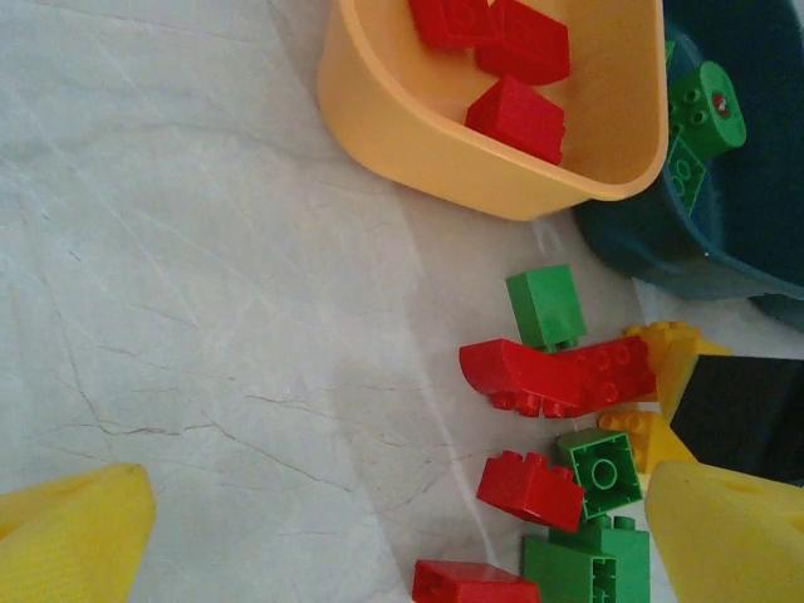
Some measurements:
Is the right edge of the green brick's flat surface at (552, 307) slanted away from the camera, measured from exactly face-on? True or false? True
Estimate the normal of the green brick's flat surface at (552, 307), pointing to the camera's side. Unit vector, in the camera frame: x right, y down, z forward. [0.45, -0.20, -0.87]
